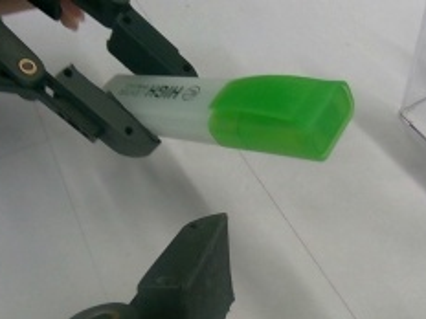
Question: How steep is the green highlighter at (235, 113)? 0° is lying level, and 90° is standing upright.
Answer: 20°

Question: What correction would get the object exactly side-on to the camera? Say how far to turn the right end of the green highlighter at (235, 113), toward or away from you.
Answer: Turn it 50° away from me

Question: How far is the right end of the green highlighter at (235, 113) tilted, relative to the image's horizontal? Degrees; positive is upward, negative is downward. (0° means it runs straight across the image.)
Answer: -6

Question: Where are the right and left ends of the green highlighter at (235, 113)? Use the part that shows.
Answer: (351, 126) and (107, 99)

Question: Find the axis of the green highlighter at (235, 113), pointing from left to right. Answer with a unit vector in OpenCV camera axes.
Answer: (0.66, 0.13, -0.74)

